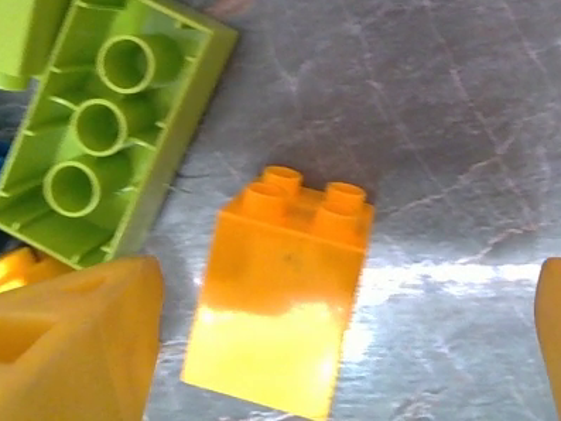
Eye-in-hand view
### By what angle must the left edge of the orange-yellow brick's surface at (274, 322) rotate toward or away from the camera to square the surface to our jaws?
Turn it 5° toward the camera

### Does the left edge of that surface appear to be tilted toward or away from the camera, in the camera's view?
Away from the camera

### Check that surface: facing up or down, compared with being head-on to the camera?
Down

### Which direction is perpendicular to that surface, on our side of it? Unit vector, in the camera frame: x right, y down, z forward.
x=-0.21, y=0.30, z=-0.93

